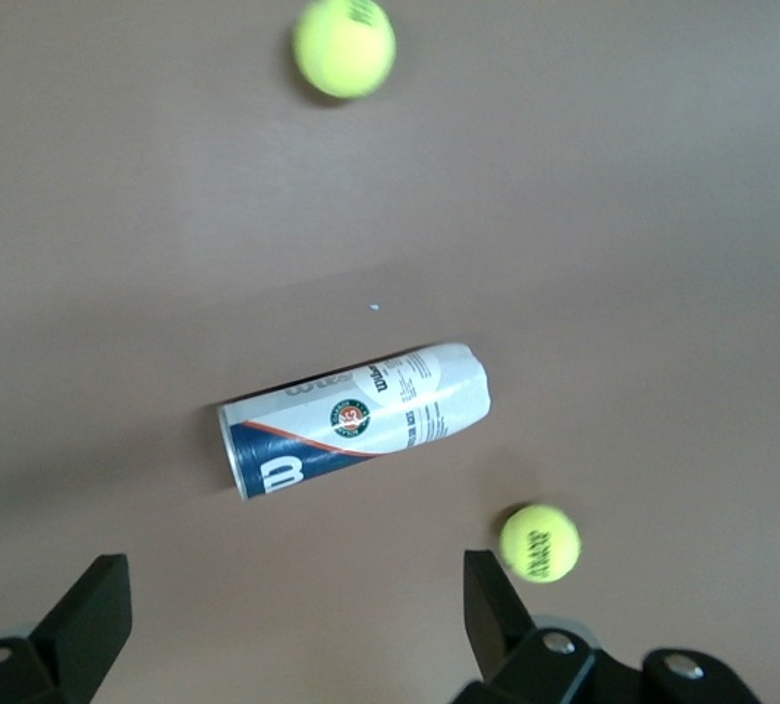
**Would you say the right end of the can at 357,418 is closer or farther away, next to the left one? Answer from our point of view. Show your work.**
Ends: right 485,374; left 229,461
Axis, left to right (right, down, forward): x=0.91, y=-0.29, z=0.31
Result: farther away

